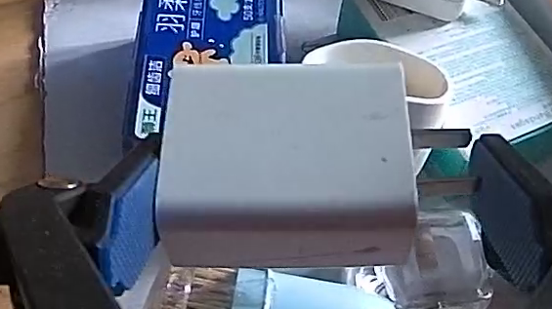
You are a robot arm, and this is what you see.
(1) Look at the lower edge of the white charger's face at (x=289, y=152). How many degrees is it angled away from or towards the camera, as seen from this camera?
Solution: Towards the camera by 32 deg
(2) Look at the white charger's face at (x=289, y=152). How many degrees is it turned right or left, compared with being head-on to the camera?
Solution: Left by 4 deg
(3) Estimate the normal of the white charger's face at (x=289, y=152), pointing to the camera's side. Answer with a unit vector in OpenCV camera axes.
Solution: [-0.08, -0.52, -0.85]
